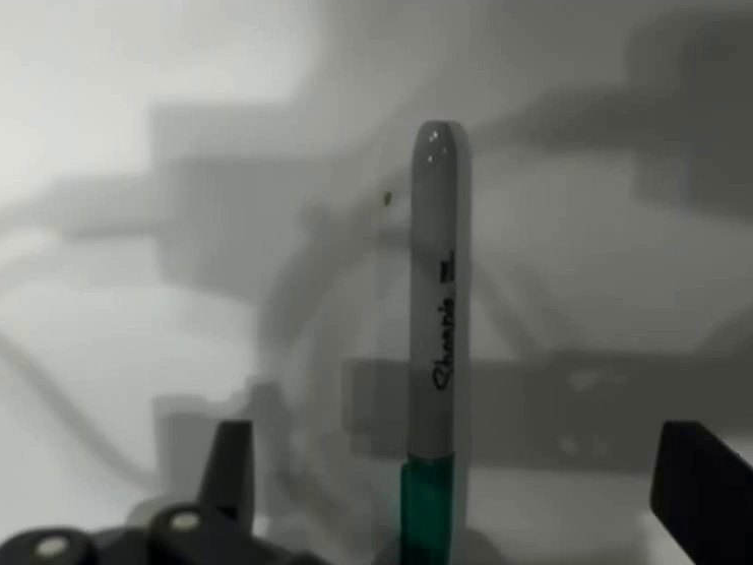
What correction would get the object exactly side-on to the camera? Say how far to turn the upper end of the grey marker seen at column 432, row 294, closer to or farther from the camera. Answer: Turn it 12° farther from the camera.
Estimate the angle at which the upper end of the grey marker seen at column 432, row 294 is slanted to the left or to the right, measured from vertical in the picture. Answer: 2° right.
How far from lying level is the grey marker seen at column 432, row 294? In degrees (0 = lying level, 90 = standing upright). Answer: 6°.
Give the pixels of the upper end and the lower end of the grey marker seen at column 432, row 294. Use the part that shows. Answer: column 437, row 122 and column 428, row 460
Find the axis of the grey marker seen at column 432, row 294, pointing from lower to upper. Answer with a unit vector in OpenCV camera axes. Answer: [0.00, -0.98, -0.19]
